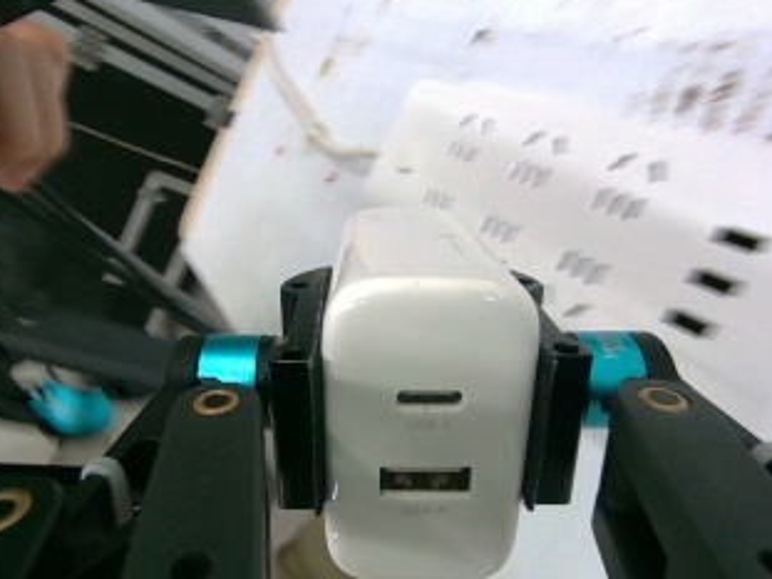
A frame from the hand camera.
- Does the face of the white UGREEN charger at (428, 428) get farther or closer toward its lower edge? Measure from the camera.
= Farther.
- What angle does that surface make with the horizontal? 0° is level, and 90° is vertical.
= 58°.
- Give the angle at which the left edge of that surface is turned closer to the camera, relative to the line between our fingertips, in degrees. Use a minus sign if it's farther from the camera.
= -2
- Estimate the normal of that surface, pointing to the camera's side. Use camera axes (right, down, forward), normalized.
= [0.03, 0.31, -0.95]
